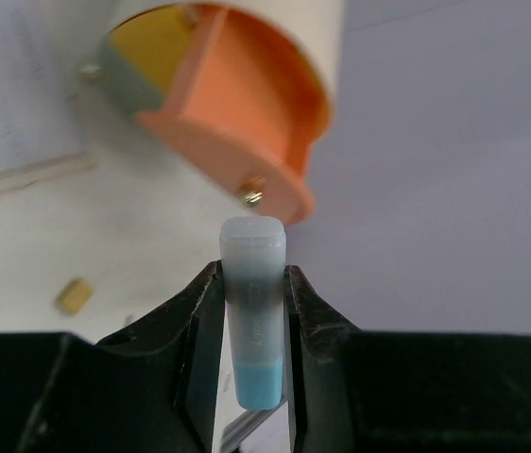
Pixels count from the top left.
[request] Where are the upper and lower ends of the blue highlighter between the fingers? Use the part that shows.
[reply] (252, 216) and (259, 409)
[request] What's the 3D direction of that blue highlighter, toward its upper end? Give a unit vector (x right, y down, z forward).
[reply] [-0.02, -0.89, -0.46]
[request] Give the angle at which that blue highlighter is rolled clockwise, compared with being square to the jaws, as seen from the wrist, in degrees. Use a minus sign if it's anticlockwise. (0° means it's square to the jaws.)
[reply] -1
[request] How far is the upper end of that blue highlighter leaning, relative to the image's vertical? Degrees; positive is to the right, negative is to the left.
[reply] -2
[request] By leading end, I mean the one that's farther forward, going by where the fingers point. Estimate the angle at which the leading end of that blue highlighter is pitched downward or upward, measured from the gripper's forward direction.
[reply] 68° upward
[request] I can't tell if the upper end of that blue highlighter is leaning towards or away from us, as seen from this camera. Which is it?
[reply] towards us
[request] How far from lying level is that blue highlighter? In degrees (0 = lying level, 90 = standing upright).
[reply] 14°
